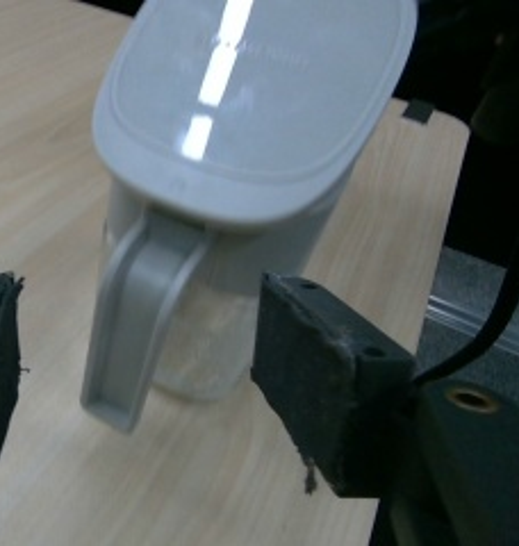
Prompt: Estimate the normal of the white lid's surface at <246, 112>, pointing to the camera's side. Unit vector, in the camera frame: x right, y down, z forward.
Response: [0.14, -0.30, -0.94]

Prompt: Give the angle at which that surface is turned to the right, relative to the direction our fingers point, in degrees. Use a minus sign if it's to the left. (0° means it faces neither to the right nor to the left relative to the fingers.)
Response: -11

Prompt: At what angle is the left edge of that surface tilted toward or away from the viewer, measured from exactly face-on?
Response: Toward by 7 degrees.

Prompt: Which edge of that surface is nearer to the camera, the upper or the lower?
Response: Lower.

